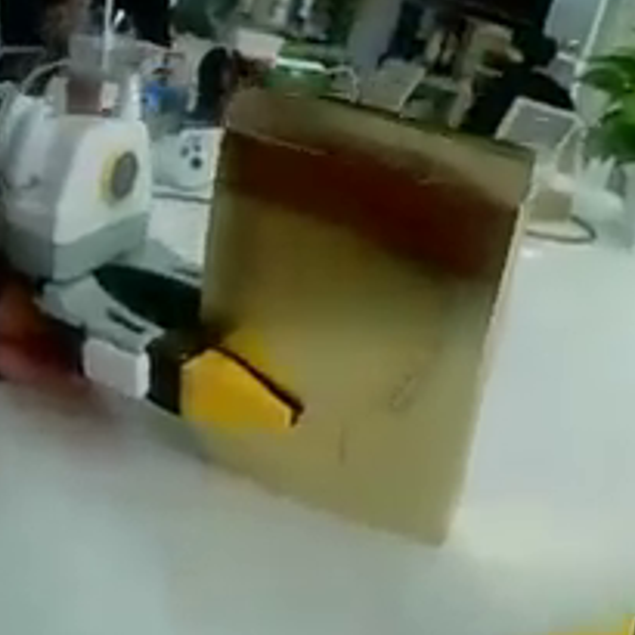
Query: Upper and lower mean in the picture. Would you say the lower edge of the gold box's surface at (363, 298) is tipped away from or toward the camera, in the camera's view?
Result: Away
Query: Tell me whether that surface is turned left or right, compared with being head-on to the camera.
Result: Left
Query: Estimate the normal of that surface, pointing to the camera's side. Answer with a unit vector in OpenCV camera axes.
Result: (-0.41, 0.33, -0.85)
